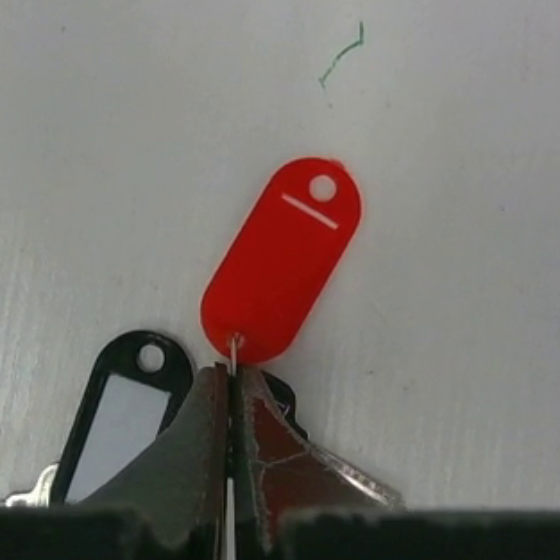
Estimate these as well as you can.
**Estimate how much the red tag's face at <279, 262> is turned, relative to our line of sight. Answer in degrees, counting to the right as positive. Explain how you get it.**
Normal (right, down, forward): [0.11, -0.04, -0.99]
Result: 6

